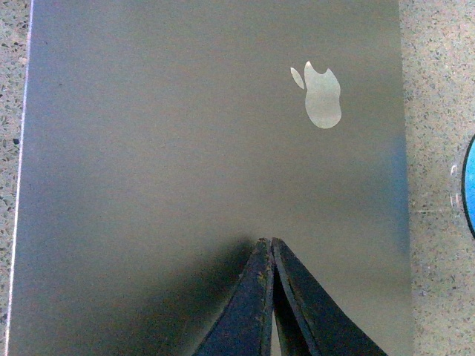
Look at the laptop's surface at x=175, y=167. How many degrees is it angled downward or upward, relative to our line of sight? 7 deg upward
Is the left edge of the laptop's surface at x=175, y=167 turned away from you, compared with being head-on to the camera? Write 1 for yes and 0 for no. 0
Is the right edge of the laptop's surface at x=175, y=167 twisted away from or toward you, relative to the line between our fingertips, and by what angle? 36 deg away from me
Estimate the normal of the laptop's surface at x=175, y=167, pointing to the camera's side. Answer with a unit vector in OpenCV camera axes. [0.59, -0.09, -0.81]
